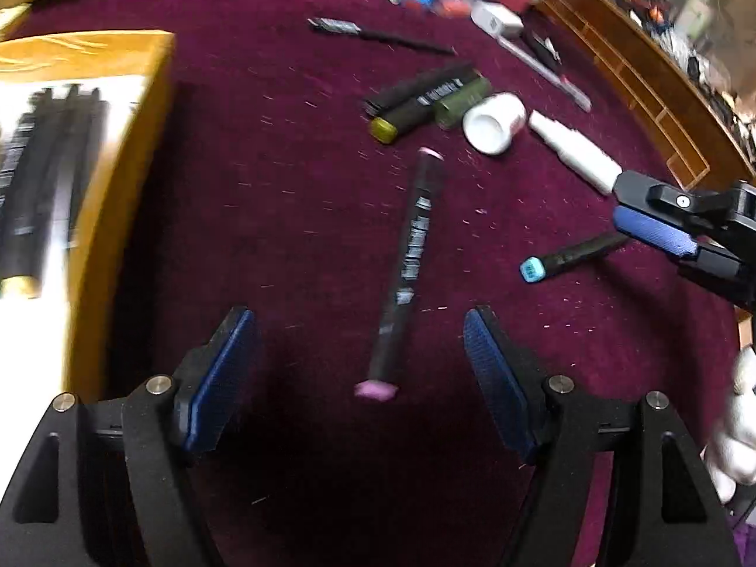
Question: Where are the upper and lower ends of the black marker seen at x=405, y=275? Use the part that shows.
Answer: x=432, y=149 and x=373, y=400

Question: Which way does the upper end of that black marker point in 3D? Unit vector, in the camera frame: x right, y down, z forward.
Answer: x=0.24, y=-0.87, z=0.44

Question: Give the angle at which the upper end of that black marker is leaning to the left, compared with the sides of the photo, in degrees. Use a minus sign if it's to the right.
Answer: -13

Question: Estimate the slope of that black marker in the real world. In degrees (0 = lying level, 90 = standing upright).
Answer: 1 degree

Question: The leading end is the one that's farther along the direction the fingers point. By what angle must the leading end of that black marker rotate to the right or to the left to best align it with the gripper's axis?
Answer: turn it to the left by 19 degrees

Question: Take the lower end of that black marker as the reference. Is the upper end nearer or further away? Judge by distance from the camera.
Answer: further away

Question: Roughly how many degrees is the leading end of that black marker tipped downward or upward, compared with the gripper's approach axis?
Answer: upward by 38 degrees

